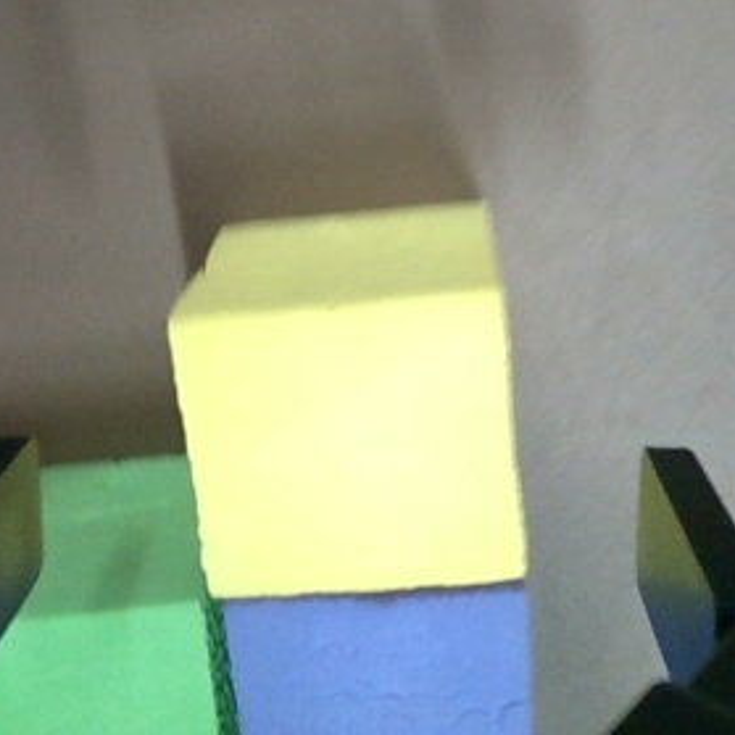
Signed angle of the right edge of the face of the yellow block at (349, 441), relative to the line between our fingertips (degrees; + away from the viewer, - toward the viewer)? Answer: -1
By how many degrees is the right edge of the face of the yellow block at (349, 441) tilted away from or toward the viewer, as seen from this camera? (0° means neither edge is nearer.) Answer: 4° toward
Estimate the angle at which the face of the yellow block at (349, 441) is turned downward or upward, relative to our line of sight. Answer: 29° down
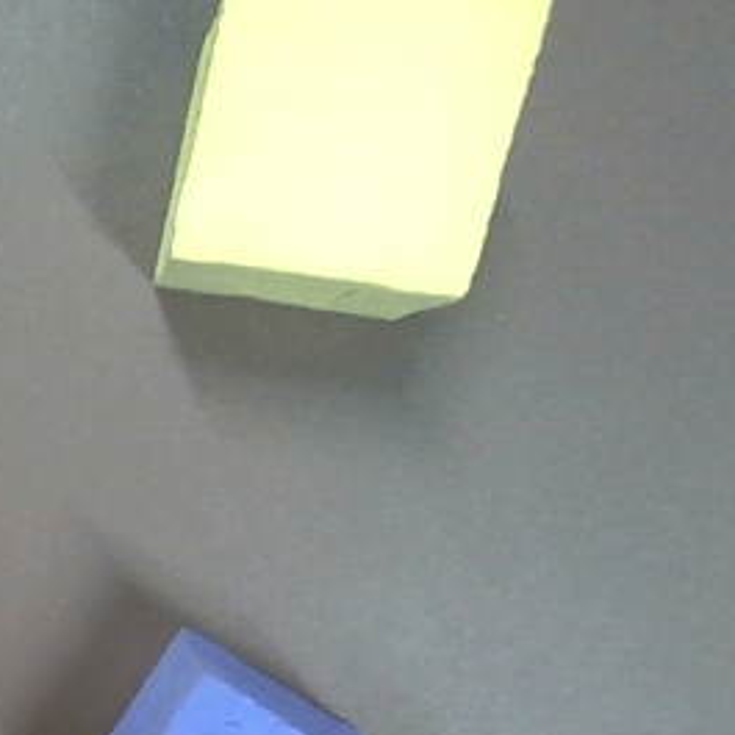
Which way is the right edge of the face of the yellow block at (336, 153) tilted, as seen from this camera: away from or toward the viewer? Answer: away
